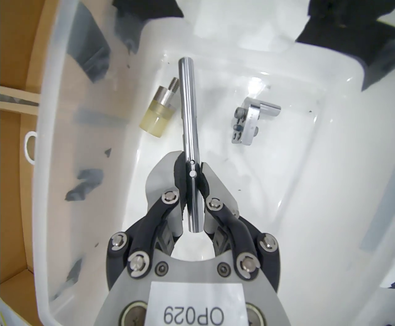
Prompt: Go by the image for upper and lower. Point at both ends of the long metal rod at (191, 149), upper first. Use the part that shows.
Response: (185, 57) and (195, 232)

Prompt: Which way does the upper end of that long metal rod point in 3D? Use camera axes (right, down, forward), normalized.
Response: x=-0.06, y=-1.00, z=-0.06

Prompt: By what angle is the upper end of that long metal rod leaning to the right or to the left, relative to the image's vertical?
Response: 3° left

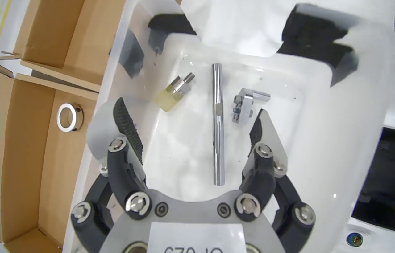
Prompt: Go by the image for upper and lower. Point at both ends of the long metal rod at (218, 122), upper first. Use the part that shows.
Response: (216, 63) and (219, 185)

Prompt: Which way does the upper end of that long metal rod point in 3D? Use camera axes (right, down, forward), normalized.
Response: x=-0.01, y=-1.00, z=-0.09

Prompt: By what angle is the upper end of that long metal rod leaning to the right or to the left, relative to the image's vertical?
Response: 1° left

